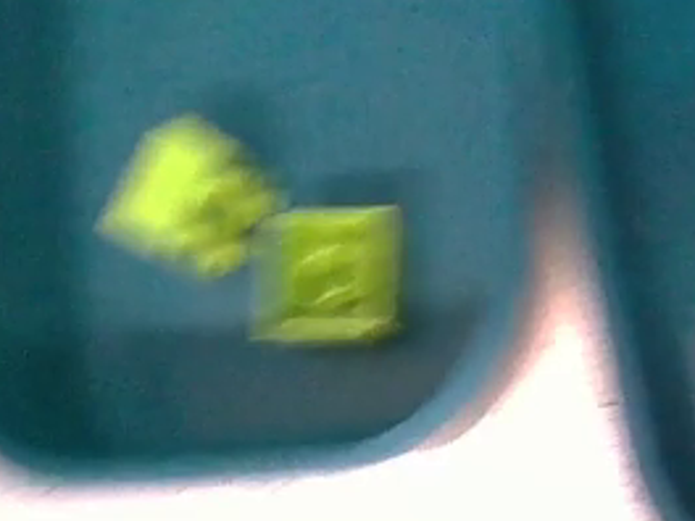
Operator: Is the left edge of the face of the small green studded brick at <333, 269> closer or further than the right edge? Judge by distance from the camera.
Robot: Further
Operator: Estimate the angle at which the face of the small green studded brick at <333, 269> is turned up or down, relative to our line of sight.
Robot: 9 deg up
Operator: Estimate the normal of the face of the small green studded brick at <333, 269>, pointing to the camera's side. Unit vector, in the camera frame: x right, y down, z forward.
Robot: [-0.35, -0.15, -0.92]
